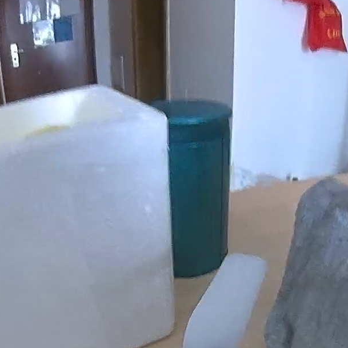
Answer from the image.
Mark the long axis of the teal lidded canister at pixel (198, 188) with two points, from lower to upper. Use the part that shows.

(200, 277) and (196, 99)

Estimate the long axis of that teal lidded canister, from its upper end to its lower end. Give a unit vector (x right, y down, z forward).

(0.06, 0.92, 0.39)

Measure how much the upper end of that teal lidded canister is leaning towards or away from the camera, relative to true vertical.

Towards by 1°

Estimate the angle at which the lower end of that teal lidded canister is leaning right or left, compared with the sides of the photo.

Right by 1°

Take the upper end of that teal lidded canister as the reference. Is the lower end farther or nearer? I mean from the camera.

Farther

